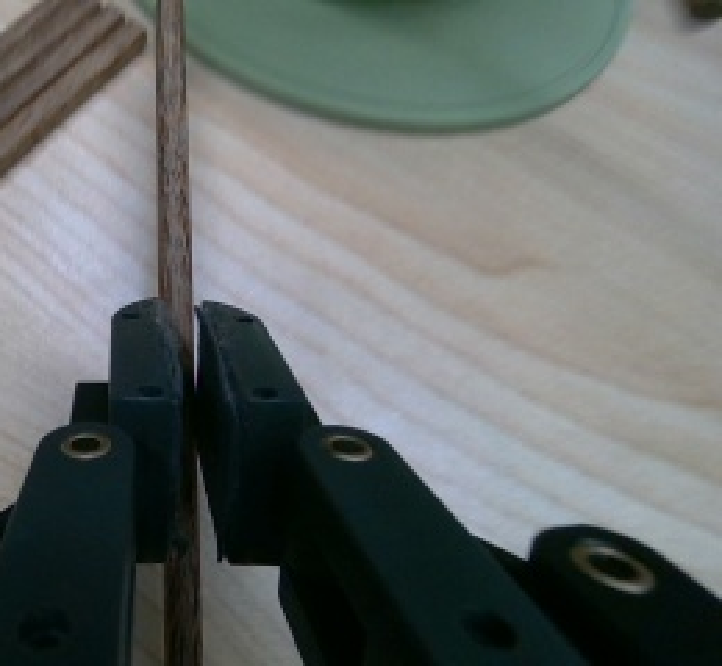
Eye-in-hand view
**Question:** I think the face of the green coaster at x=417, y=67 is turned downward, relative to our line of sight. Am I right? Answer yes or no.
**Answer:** No

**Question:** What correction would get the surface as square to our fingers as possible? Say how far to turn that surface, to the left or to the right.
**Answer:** Turn it 5° left

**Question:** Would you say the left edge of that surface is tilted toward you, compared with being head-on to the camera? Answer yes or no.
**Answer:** Yes

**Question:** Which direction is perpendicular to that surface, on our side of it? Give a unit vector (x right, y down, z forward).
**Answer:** x=0.39, y=-0.39, z=-0.83

